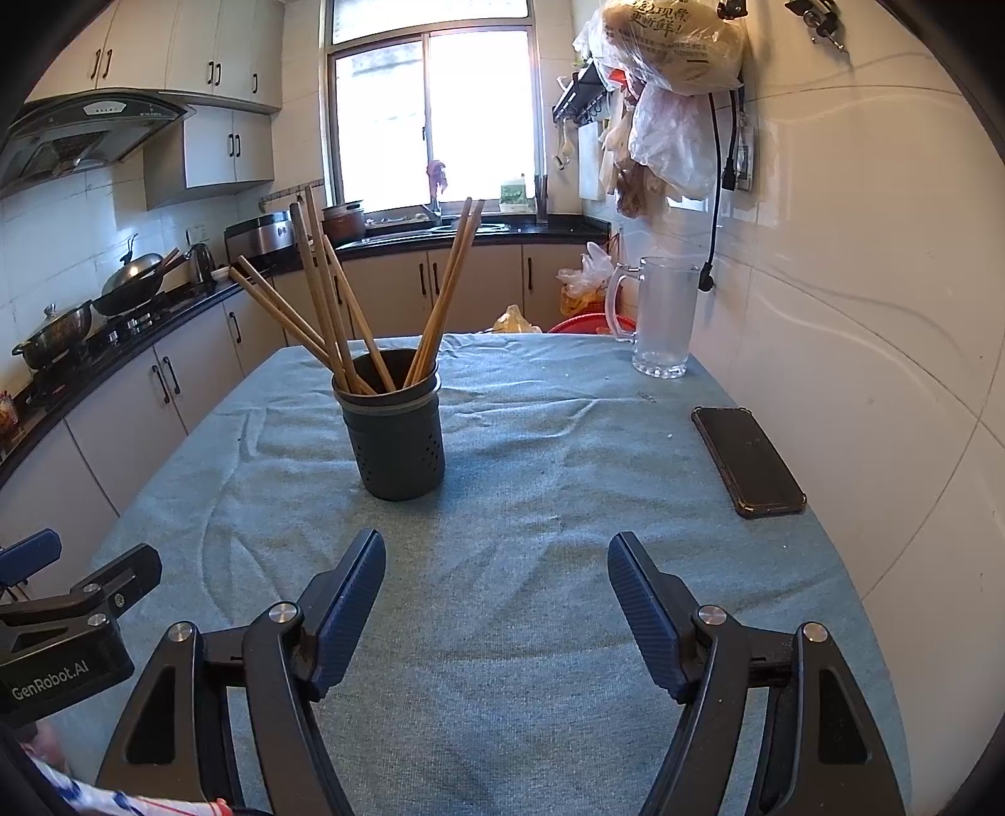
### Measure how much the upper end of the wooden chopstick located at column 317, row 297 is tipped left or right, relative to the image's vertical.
15° left

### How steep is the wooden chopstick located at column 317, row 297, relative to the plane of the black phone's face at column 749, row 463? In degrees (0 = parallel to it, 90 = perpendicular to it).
82°

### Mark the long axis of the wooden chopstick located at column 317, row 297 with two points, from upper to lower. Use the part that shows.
column 294, row 202 and column 346, row 392

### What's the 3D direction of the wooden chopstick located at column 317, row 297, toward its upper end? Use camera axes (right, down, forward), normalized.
x=-0.16, y=-0.89, z=-0.43

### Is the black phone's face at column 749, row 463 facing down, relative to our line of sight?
no

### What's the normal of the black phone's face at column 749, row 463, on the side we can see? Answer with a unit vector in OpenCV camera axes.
x=-0.08, y=-0.85, z=-0.52

